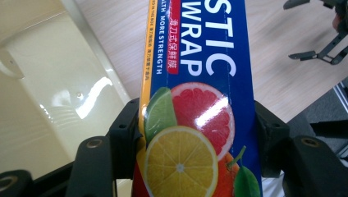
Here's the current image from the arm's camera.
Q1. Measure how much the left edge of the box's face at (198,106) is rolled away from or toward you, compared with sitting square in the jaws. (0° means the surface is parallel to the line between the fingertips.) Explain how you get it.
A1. Normal (right, down, forward): x=0.06, y=-0.26, z=-0.96
Line between the fingertips: x=1.00, y=0.00, z=0.00
Result: 4 deg toward.

